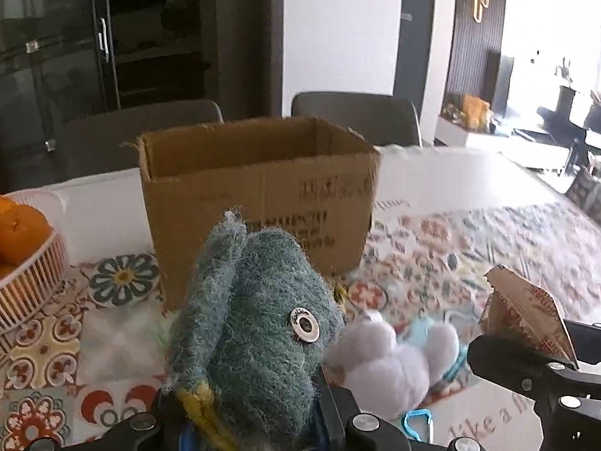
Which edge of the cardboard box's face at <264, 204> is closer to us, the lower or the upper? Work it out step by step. Normal (right, down, forward): x=0.39, y=0.54, z=-0.75
Result: Upper
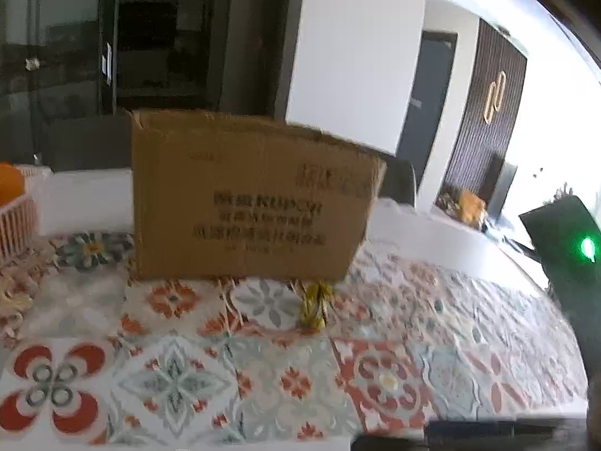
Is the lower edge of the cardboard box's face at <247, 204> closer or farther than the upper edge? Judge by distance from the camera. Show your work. Normal (right, down, forward): x=0.35, y=0.45, z=-0.82
Result: Farther
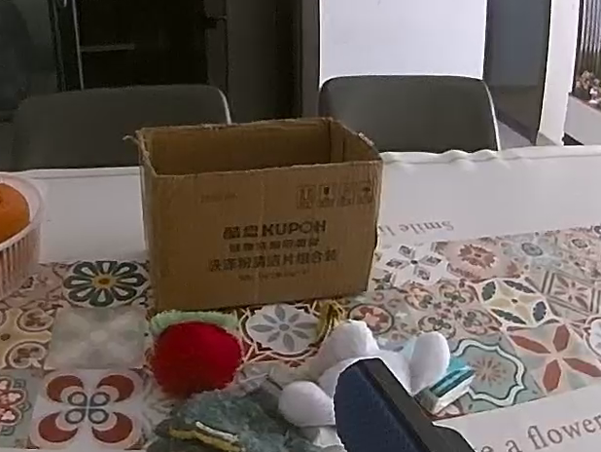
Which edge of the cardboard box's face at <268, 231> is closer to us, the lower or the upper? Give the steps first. Normal (right, down, forward): x=0.29, y=0.47, z=-0.84
Result: Upper
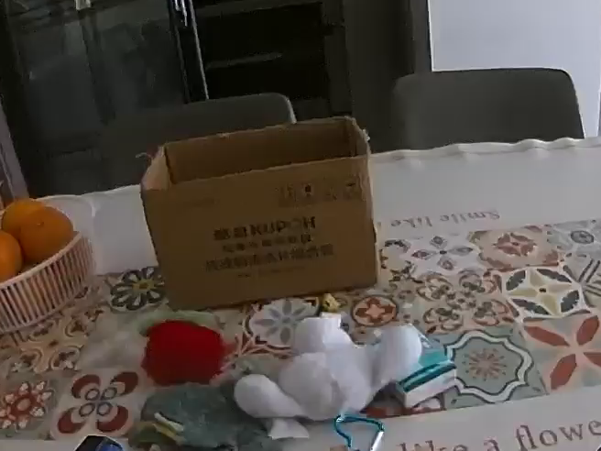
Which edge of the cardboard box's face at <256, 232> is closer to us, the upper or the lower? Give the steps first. Normal (right, down, forward): x=0.04, y=0.47, z=-0.88
Result: Upper
